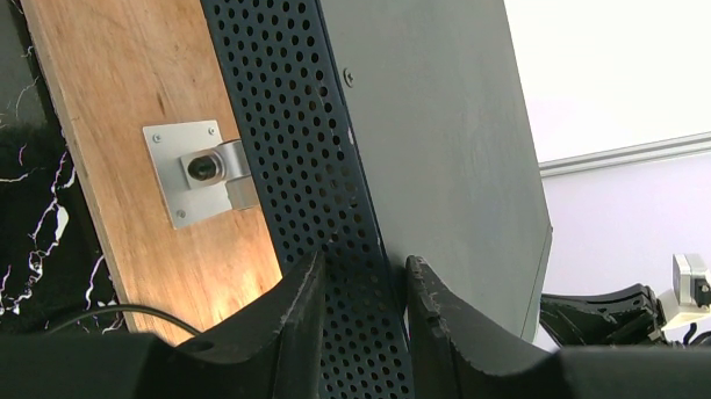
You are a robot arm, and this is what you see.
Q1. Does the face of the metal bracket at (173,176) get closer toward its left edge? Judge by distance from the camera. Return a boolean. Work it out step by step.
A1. Normal (right, down, forward): [0.88, -0.17, -0.44]
Result: True

